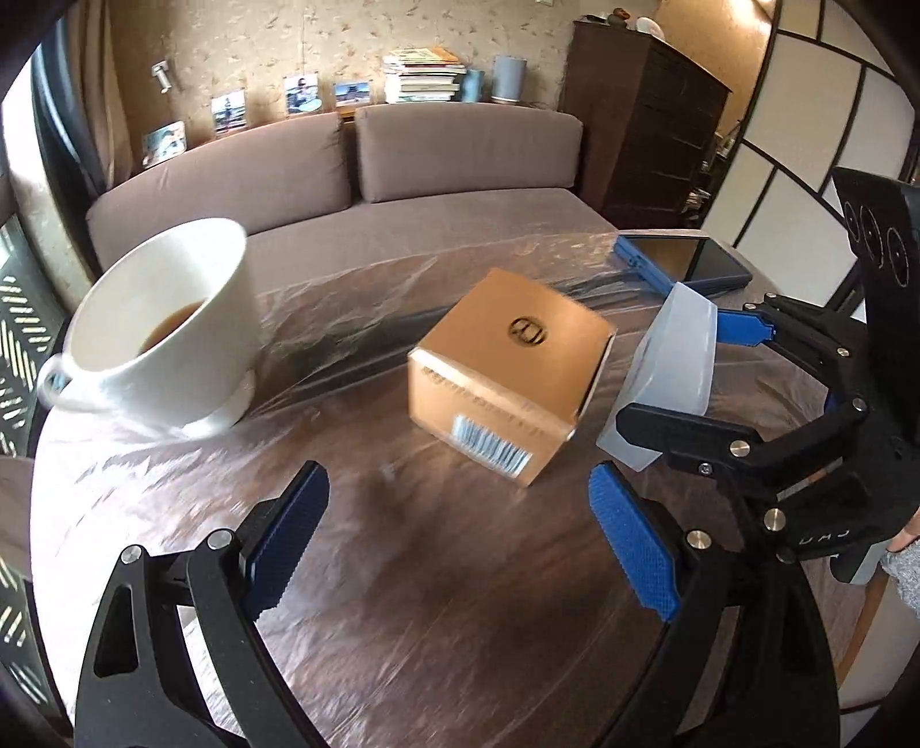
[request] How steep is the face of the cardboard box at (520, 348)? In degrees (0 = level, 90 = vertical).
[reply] 3°
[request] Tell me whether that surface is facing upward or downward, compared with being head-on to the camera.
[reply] up
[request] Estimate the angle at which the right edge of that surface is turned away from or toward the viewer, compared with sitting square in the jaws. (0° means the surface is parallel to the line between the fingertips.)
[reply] away by 1°
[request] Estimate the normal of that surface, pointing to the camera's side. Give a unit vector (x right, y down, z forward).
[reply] [0.04, -0.62, -0.79]
